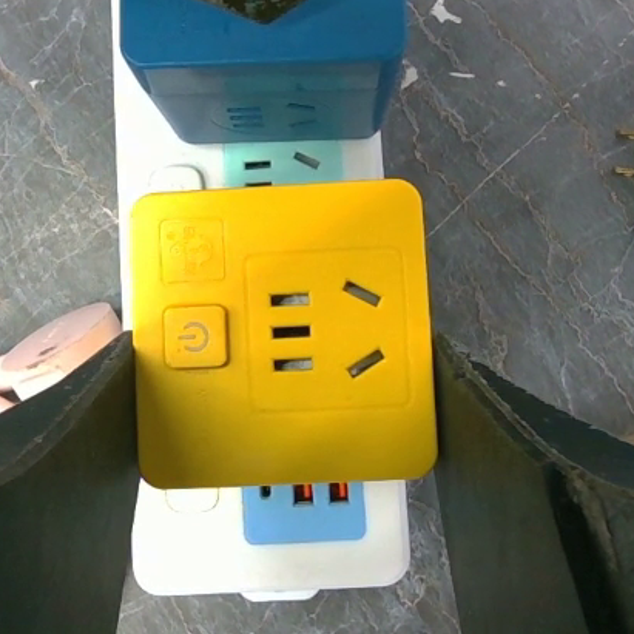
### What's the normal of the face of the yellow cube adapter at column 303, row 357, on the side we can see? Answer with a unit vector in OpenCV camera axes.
[0.02, 0.00, -1.00]

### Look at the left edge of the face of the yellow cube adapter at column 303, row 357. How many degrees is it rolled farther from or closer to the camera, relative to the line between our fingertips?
farther by 1°

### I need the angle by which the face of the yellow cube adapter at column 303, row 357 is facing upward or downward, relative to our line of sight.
down by 3°

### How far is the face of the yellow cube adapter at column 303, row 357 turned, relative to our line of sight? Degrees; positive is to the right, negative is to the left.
0

